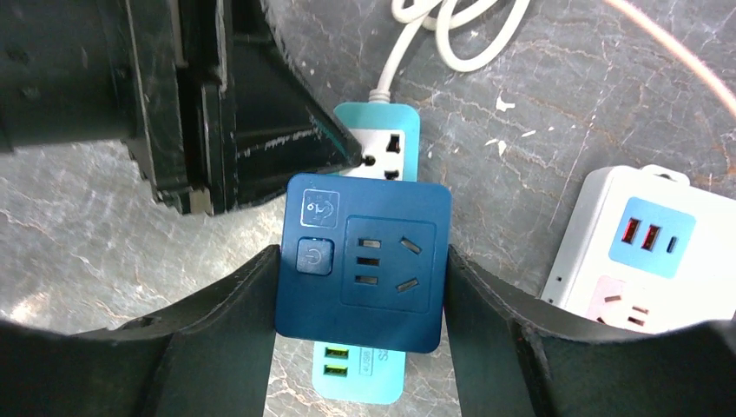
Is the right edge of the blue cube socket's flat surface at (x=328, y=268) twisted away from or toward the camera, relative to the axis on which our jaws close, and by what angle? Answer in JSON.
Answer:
{"direction": "toward", "degrees": 3}
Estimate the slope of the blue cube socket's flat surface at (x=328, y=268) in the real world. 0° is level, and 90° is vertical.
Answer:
5°
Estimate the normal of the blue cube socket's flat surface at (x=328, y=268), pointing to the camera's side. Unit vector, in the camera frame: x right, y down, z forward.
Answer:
(-0.04, -0.06, -1.00)
